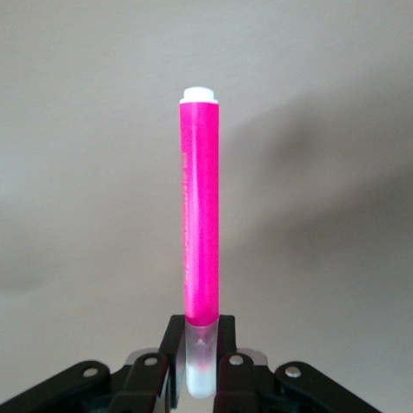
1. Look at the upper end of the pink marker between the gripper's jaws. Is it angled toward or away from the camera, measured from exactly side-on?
toward
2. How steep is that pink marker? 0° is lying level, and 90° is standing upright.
13°
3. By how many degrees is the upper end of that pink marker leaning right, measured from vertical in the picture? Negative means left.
0
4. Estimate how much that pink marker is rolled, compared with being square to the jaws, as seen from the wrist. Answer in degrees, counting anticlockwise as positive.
-1
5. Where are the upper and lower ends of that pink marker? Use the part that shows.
<200, 87> and <202, 397>
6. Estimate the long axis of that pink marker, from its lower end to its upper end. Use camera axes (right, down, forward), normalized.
[0.00, -0.99, -0.11]
